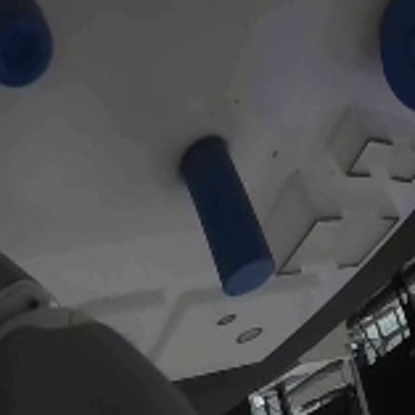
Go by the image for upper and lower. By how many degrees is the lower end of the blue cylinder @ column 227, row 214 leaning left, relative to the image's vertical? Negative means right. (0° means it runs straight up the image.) -22
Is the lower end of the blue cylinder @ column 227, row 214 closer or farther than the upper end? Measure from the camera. closer
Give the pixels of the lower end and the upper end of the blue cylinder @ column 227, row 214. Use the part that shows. column 254, row 288 and column 195, row 143
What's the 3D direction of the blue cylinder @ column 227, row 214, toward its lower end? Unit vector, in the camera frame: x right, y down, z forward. x=0.38, y=0.77, z=-0.51
